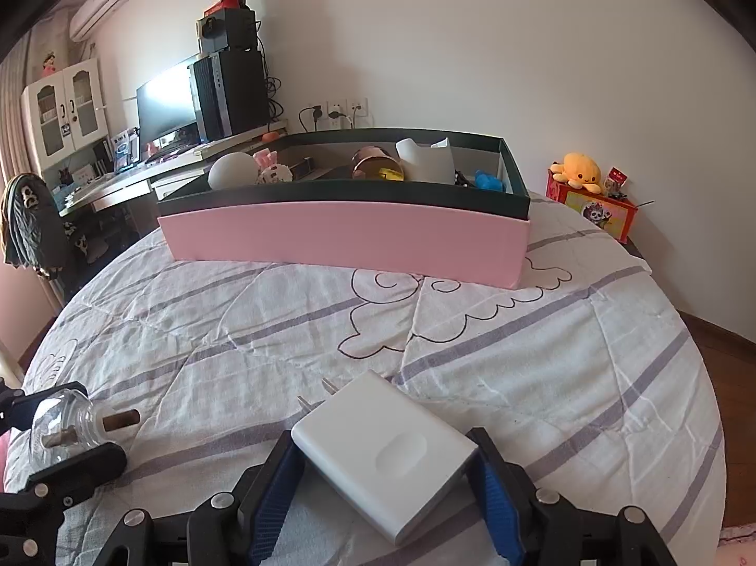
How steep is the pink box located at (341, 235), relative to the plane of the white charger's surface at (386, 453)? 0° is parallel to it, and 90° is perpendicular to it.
0 degrees
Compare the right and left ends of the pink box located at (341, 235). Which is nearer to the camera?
the right end
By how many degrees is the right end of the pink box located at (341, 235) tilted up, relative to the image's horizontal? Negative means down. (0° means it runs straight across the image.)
-3
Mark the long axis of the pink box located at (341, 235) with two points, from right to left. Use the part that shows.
(525, 260) and (157, 238)
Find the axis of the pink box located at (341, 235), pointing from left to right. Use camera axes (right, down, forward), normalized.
x=0.96, y=0.12, z=-0.25
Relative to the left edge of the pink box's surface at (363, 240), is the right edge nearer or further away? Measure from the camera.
nearer
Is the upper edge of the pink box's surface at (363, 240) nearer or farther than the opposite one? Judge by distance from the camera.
nearer
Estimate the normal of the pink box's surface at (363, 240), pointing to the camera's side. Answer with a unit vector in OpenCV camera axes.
x=-0.27, y=0.52, z=-0.81
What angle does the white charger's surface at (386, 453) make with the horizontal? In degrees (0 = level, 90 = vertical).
2 degrees
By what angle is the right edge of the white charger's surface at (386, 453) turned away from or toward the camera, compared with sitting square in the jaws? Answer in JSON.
{"direction": "toward", "degrees": 2}
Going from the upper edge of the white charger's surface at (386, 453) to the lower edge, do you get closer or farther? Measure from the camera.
closer
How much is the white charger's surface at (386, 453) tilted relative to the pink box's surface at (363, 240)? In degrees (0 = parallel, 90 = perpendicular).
86 degrees
